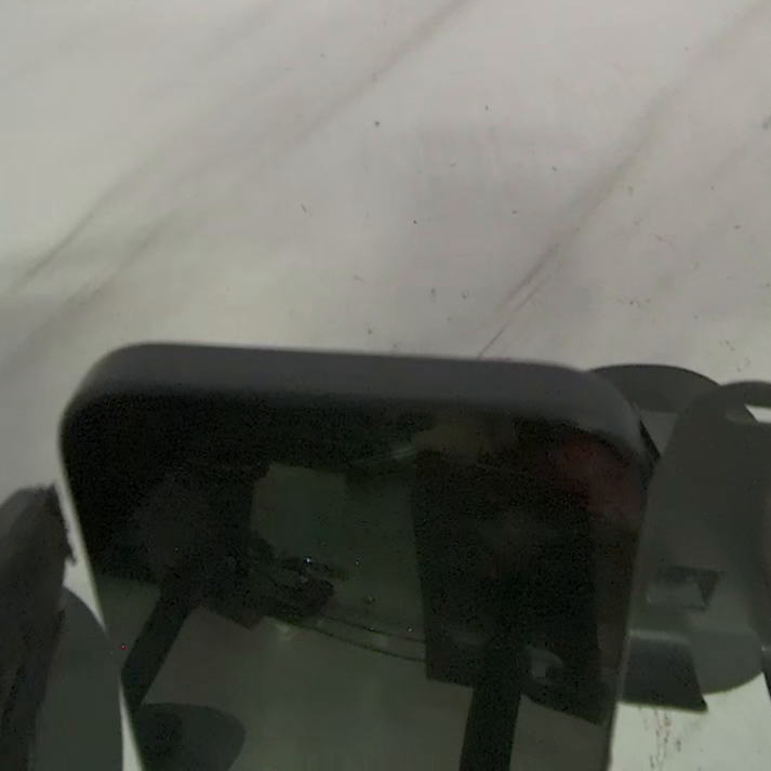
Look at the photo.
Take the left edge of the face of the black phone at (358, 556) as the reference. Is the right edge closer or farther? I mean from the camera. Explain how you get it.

Normal (right, down, forward): x=-0.11, y=0.67, z=-0.73
Result: closer

